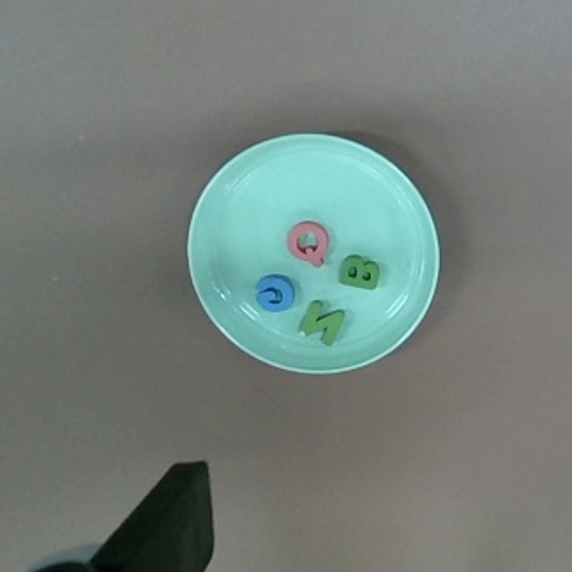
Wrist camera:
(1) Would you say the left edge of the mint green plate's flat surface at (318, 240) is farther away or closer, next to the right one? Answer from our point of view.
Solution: Farther away
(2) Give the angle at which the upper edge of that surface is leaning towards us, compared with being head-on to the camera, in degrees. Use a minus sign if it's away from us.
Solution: 15
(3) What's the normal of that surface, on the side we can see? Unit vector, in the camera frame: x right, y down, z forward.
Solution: (-0.21, 0.32, -0.92)
